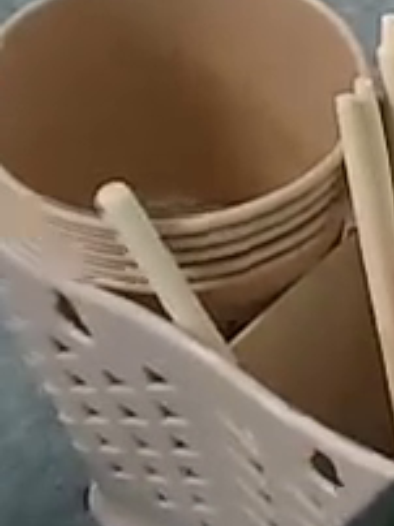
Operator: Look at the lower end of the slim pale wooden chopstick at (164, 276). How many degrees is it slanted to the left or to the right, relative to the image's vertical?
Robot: 34° right
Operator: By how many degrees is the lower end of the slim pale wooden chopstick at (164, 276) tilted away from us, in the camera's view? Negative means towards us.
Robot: 34
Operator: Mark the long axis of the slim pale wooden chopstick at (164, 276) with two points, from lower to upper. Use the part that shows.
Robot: (224, 364) and (104, 185)
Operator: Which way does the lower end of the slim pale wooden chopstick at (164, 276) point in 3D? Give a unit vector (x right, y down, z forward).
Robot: x=0.42, y=0.71, z=0.56
